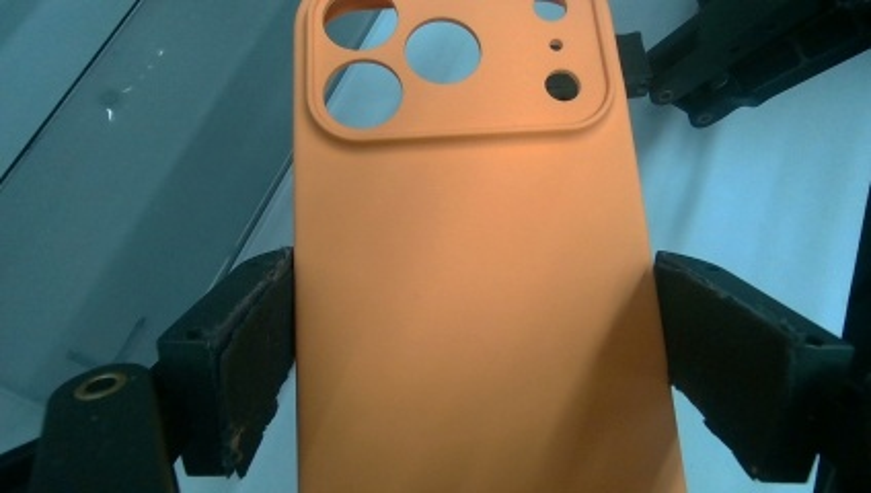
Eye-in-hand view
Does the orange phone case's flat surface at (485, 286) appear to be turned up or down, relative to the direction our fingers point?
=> Up
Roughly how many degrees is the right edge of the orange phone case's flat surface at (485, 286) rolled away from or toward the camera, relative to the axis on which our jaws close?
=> Away from the camera by 2°
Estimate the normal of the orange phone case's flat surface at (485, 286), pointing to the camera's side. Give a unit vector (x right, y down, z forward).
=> [0.03, -0.16, -0.99]
